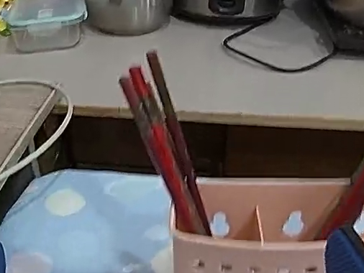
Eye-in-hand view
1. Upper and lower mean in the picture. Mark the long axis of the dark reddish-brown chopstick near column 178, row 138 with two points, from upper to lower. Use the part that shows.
column 150, row 51 and column 205, row 226
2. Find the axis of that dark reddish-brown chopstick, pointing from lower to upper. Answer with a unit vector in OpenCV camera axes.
[-0.27, -0.88, -0.40]
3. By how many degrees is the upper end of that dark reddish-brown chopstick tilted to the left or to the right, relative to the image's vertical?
Left by 18°
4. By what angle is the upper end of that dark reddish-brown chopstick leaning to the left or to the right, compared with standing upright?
Left by 16°
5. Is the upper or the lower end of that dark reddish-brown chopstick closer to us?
Upper
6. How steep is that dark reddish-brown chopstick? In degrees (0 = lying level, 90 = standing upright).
72°
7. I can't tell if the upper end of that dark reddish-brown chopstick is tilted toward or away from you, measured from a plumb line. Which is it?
Away
